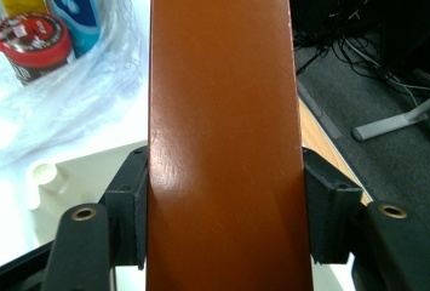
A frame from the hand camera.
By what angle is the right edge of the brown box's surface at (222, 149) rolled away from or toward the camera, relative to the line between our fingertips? Away from the camera by 1 degree.
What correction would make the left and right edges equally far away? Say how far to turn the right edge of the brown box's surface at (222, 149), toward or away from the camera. Turn it toward the camera by 7 degrees.
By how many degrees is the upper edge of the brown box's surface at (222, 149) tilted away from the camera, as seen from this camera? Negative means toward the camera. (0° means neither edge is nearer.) 8
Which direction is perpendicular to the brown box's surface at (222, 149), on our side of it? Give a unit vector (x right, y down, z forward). [0.09, -0.15, -0.98]
